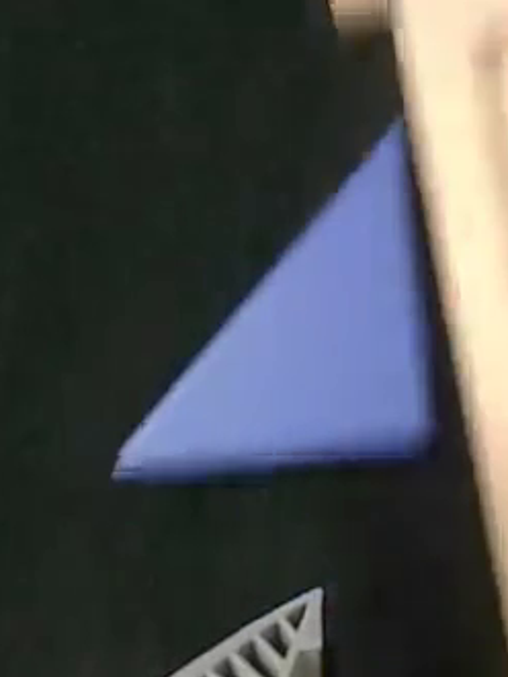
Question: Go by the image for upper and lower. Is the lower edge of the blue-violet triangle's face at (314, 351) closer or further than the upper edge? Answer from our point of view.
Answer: closer

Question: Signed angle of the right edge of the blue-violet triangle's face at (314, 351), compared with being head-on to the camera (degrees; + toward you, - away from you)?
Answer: 9

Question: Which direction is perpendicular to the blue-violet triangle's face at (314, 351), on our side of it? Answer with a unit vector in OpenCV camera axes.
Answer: [-0.22, -0.20, -0.96]

